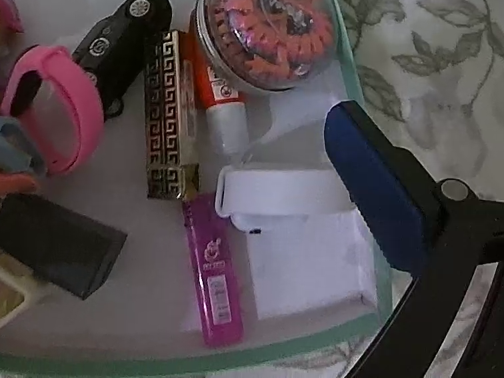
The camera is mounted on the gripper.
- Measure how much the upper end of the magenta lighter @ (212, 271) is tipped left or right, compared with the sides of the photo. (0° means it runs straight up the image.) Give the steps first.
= Ends: upper (195, 195); lower (228, 345)
Result: 12° left
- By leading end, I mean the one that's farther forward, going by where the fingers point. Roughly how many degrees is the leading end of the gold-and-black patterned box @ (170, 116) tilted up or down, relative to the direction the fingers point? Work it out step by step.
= Ends: upper (167, 30); lower (172, 201)
Axis, lower to upper (right, down, forward): [-0.06, -0.99, -0.11]
Fingers: [-0.21, -0.69, 0.69]
Result: 52° up
